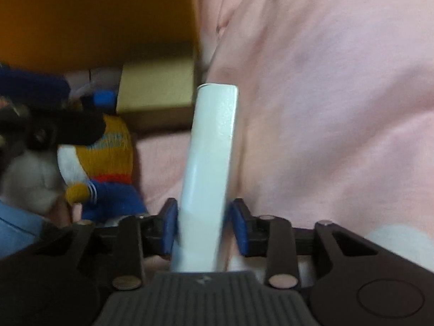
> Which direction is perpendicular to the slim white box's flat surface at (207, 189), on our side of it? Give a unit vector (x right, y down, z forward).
x=-0.07, y=-0.17, z=-0.98
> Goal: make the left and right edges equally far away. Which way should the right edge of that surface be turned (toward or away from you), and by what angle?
Turn it away from me by 6°
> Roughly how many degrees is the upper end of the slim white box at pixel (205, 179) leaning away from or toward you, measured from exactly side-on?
Away by 6°
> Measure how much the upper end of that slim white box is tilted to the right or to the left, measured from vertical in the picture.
Right by 7°
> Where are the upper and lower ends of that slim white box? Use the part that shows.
(217, 83) and (194, 274)
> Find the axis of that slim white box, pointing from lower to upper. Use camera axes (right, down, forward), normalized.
x=0.11, y=-0.98, z=0.16
